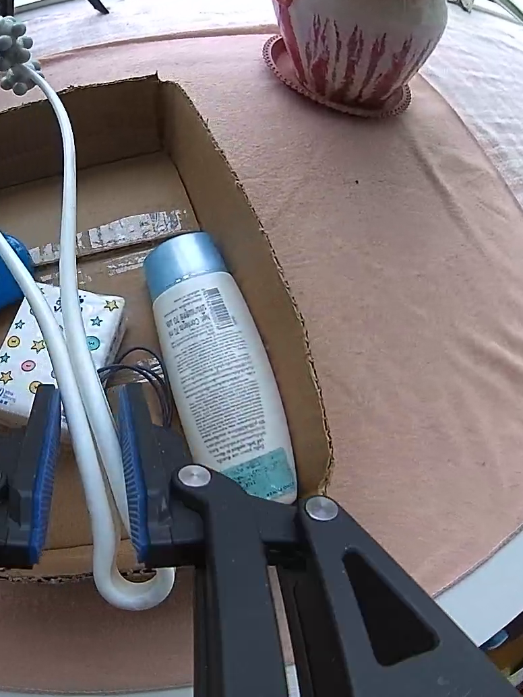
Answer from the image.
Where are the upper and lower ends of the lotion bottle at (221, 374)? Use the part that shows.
(170, 239) and (264, 511)
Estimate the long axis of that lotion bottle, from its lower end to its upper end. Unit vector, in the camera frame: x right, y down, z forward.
[-0.37, -0.88, 0.30]
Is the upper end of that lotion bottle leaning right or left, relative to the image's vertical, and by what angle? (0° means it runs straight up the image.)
19 degrees left.
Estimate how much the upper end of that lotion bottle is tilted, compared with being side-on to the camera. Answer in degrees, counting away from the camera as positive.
18
